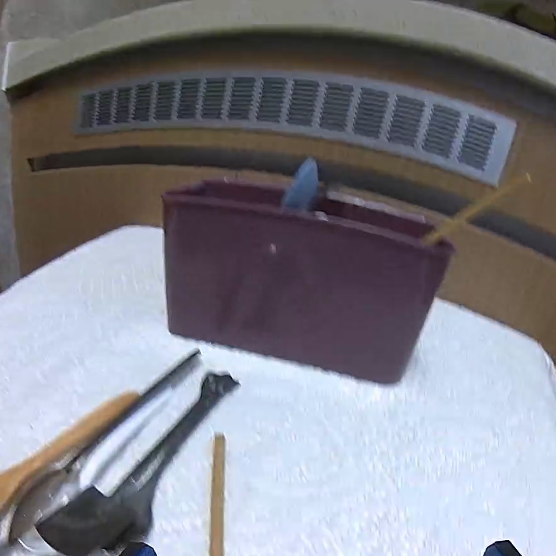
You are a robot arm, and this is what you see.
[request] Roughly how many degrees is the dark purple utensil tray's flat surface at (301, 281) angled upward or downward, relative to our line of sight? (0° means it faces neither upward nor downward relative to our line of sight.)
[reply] Down by 22°.
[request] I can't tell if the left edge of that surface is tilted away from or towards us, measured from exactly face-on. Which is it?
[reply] Away.
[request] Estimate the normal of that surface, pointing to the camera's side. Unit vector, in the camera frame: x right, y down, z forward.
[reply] (-0.26, 0.36, -0.90)
